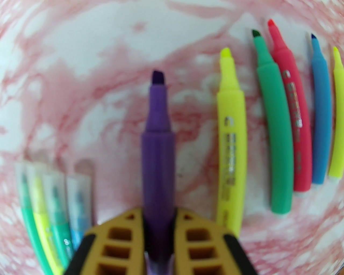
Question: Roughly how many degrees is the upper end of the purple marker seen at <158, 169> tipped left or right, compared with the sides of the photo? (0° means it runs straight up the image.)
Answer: left by 1°

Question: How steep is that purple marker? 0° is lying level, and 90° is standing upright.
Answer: 0°

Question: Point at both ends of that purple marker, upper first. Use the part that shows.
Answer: <157, 70> and <160, 264>

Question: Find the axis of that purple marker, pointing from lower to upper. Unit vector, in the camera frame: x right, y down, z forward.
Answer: x=-0.01, y=-1.00, z=-0.05

